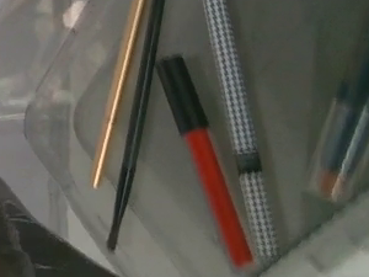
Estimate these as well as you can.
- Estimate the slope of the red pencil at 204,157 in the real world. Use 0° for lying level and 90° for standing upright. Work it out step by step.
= Ends: upper 168,57; lower 244,266
Axis, lower to upper (right, down, forward): (-0.31, -0.95, 0.07)
Up: (-0.56, 0.02, -0.83)
Result: 5°
